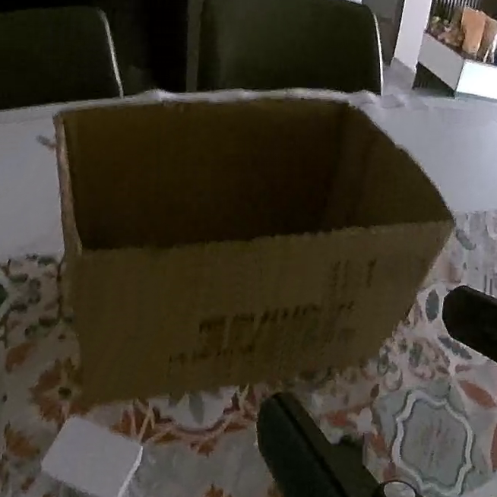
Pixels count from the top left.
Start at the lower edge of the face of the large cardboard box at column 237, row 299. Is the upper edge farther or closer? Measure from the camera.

Closer.

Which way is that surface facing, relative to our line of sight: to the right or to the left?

Right.

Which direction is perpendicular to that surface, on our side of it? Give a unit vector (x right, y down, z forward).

x=0.30, y=0.70, z=-0.64

